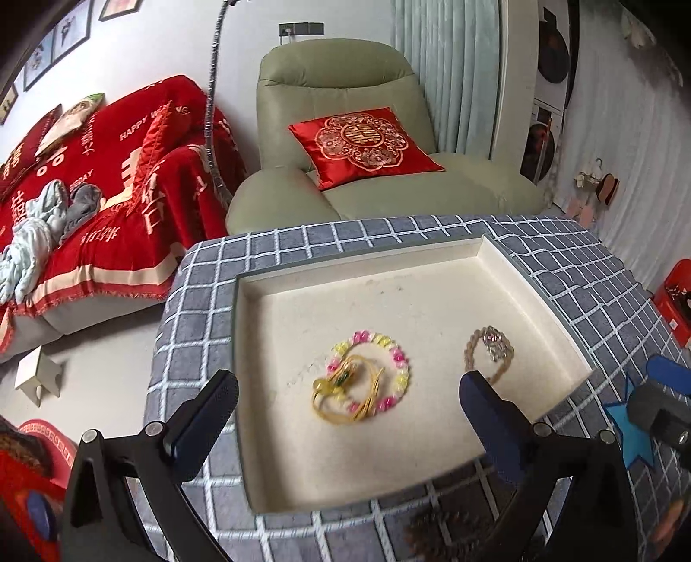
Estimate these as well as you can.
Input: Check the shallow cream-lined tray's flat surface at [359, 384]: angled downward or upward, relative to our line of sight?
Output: up
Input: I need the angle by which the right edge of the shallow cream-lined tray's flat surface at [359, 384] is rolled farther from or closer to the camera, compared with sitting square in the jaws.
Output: 1 degree closer
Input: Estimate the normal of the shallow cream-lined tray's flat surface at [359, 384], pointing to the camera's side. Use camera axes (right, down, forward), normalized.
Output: [-0.01, -0.74, -0.67]
